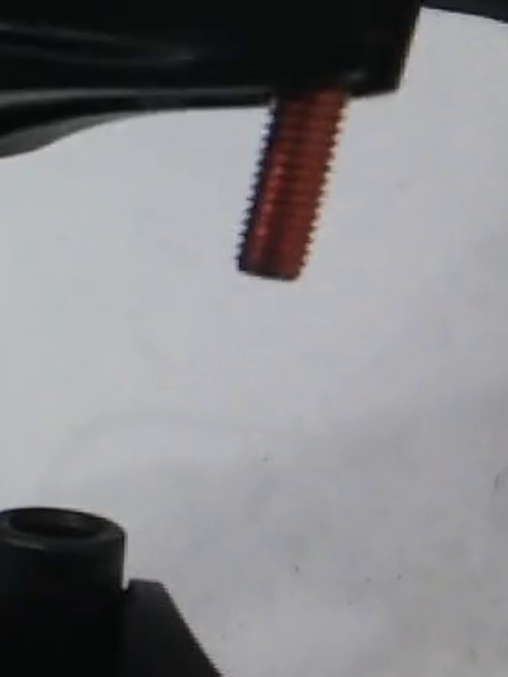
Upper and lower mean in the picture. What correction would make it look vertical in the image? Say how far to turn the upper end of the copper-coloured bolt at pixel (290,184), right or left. turn it 12 deg left
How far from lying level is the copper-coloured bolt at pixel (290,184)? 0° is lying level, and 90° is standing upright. 61 deg
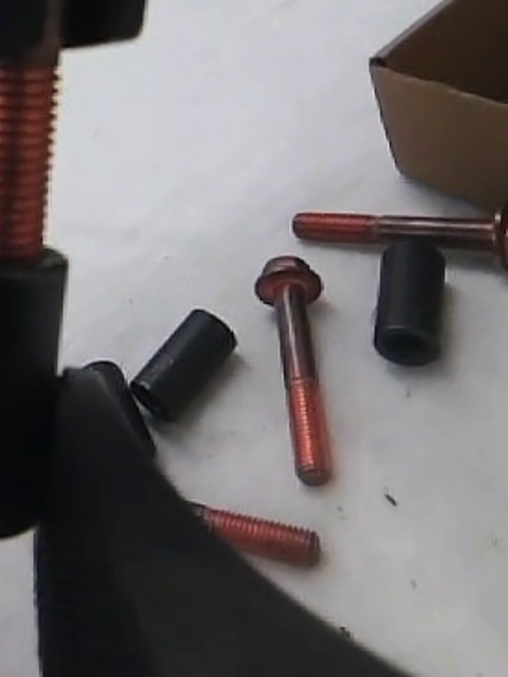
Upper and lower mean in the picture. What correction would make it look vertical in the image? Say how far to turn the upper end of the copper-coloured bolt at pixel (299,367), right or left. turn it 9 deg right
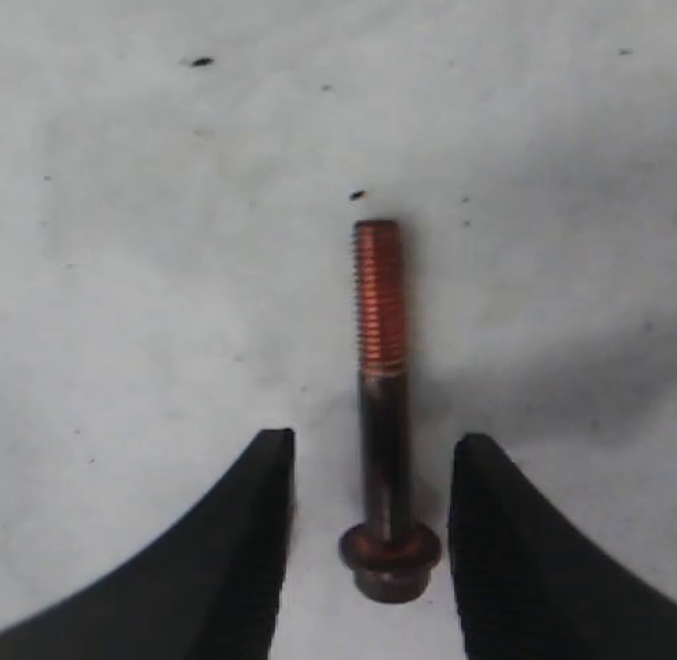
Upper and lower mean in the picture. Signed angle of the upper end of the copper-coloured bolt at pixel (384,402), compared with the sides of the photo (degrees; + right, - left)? -2
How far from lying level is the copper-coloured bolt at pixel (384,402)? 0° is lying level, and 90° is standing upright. 6 deg
